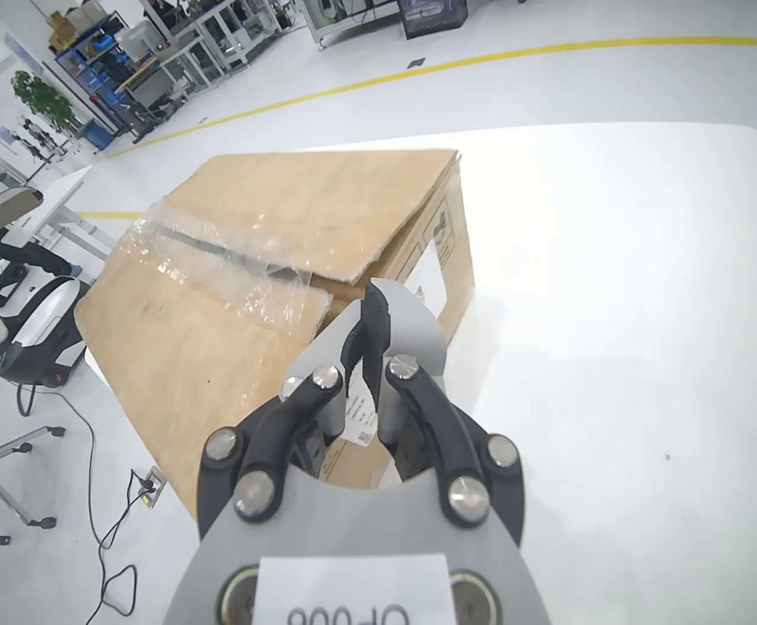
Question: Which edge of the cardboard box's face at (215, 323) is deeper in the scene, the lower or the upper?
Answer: the upper edge

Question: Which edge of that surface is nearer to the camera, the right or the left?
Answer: the right edge

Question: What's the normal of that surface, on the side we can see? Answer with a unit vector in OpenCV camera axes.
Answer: [-0.35, -0.40, -0.85]

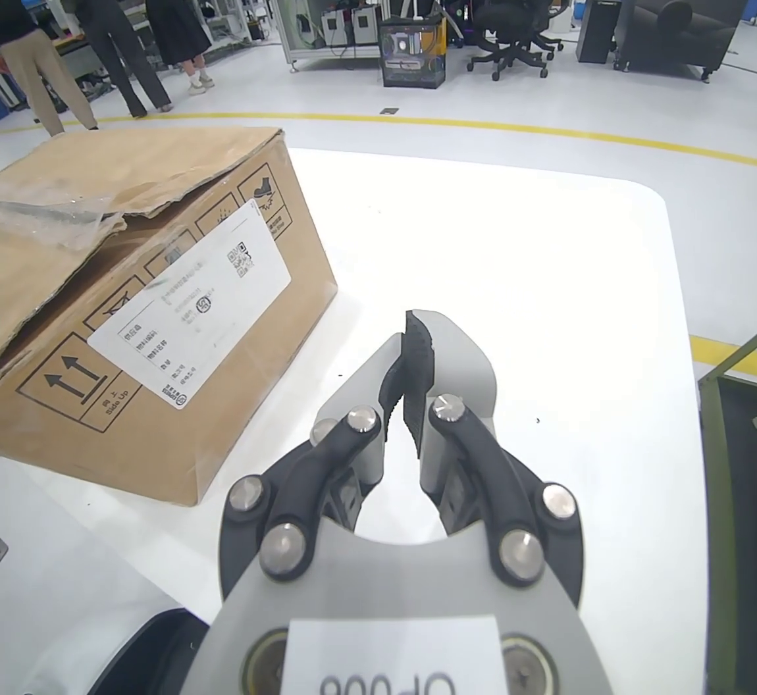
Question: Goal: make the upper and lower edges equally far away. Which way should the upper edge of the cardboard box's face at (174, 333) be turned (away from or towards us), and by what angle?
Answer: turn it 17 degrees away from us

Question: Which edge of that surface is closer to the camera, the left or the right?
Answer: the left edge

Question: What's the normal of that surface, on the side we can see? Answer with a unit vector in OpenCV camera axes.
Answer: [0.89, 0.26, -0.37]

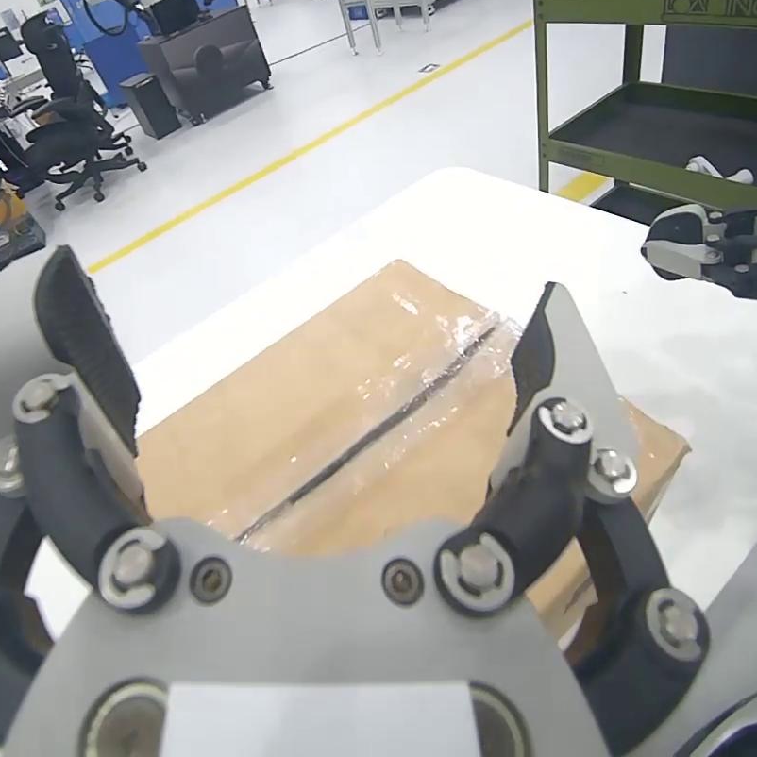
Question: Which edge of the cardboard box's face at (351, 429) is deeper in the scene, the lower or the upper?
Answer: the upper edge

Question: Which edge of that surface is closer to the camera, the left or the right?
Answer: the right edge

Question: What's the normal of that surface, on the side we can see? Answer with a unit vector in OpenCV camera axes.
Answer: [-0.21, -0.58, -0.79]

